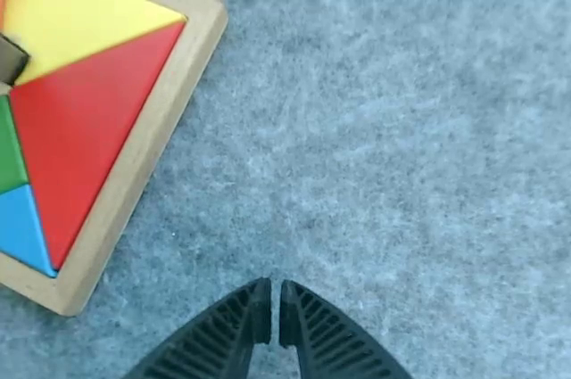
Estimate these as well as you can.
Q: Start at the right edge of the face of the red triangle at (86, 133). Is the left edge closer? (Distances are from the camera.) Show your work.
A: Normal (right, down, forward): x=-0.07, y=-0.19, z=-0.98
Result: No.
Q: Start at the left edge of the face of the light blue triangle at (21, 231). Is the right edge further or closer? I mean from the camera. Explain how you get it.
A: Normal (right, down, forward): x=-0.10, y=-0.18, z=-0.98
Result: Closer.
